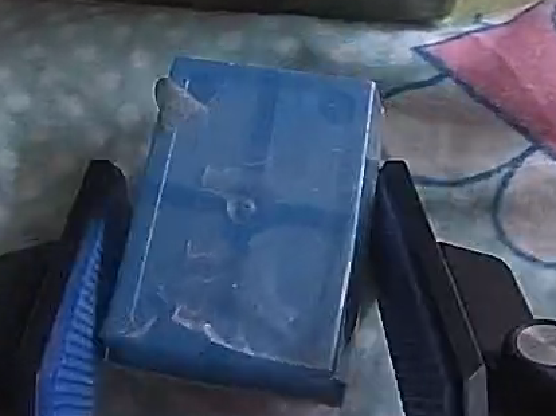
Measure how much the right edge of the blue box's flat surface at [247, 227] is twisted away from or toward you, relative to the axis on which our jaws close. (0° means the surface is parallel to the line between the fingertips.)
5 degrees toward me

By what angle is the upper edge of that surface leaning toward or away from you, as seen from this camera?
19 degrees away from me

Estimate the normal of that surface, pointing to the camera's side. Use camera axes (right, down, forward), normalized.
(-0.04, -0.34, -0.94)

